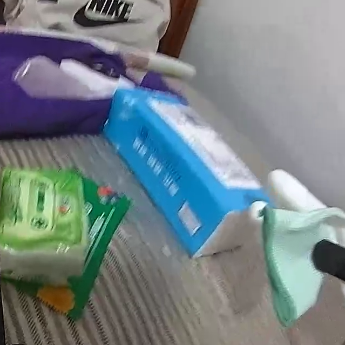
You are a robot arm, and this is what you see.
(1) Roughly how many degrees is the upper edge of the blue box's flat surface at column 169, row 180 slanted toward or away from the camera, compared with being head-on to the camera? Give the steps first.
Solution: Normal (right, down, forward): x=-0.71, y=0.07, z=-0.70
Result: toward by 7 degrees
